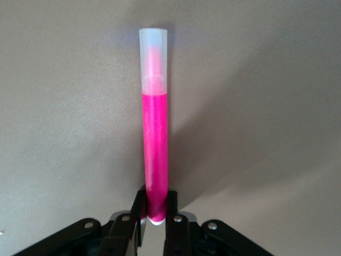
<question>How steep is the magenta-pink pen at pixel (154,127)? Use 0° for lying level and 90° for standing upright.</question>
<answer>1 deg</answer>
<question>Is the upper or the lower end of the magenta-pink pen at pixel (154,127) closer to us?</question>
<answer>upper</answer>
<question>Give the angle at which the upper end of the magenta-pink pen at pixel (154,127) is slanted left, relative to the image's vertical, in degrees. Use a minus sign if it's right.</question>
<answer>2</answer>
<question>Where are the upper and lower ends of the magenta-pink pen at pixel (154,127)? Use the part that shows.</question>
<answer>(152,28) and (157,224)</answer>
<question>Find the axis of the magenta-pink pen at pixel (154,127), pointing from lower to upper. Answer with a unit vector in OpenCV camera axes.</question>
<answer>x=0.00, y=-0.95, z=-0.32</answer>
